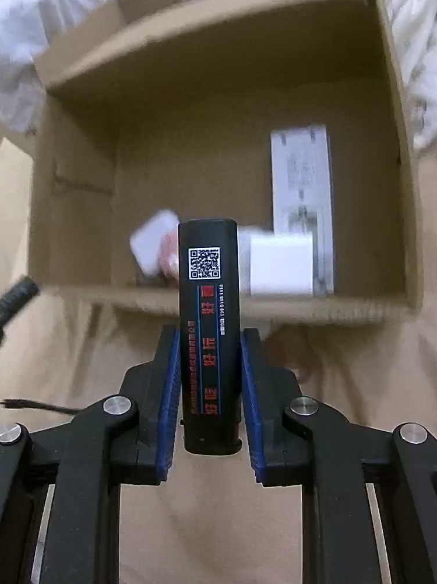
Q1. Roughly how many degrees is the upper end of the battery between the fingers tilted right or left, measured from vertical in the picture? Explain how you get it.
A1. Ends: upper <205, 219>; lower <215, 455>
Result: 3 degrees left

